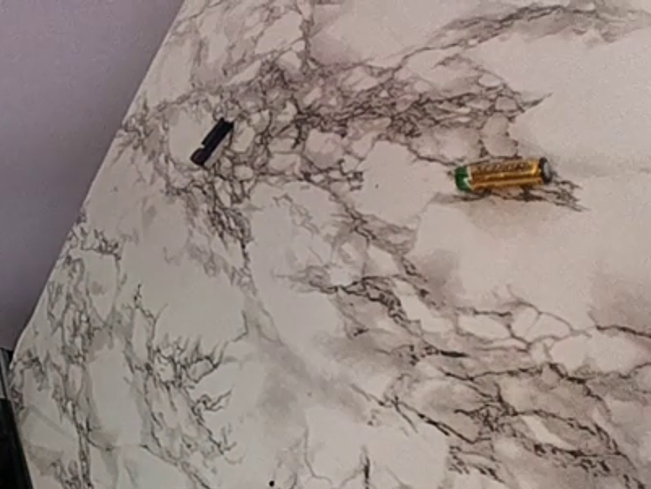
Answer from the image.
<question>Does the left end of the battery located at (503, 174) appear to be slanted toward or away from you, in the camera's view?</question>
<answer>Away</answer>
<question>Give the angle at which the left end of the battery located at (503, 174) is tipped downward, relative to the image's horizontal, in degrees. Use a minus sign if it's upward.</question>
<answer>7</answer>
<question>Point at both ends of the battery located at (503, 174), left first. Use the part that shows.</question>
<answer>(455, 180) and (550, 169)</answer>
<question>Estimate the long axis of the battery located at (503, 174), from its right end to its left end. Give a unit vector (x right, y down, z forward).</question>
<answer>[-0.72, 0.08, 0.69]</answer>
